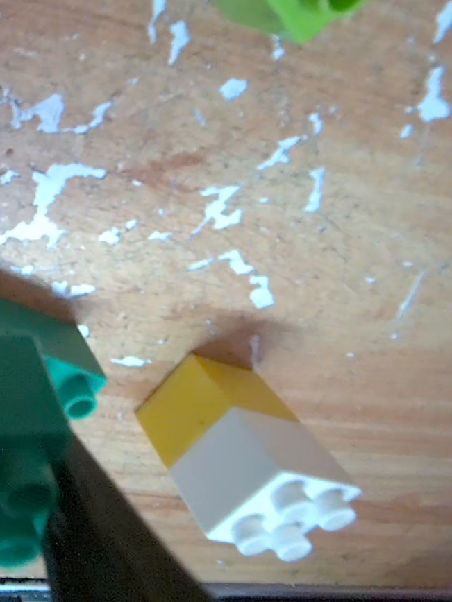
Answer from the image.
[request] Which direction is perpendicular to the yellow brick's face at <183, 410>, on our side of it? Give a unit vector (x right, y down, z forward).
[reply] x=-0.58, y=-0.20, z=-0.79
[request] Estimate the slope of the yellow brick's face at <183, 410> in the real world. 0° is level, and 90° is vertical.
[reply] 89°.
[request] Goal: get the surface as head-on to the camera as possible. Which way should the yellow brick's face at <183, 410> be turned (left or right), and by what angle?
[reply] Turn it 39° right.
